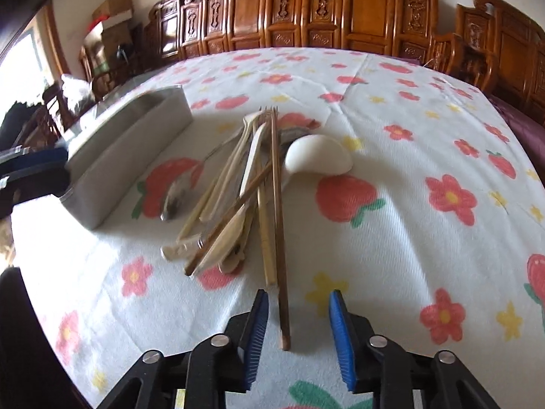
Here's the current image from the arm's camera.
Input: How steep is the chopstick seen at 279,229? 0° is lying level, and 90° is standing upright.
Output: 7 degrees
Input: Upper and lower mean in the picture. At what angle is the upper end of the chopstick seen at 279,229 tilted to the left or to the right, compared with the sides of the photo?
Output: 3 degrees left
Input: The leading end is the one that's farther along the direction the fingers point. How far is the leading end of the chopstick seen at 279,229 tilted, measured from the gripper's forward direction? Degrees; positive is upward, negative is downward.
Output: 50
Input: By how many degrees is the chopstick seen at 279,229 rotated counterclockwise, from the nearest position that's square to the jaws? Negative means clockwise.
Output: 6
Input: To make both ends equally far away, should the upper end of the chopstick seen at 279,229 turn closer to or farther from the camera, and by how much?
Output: turn it 38 degrees closer to the camera
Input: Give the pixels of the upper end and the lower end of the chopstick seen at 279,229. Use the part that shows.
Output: 274,108 and 287,350
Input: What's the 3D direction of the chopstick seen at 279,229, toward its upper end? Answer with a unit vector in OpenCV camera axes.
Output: [-0.03, -0.82, 0.57]
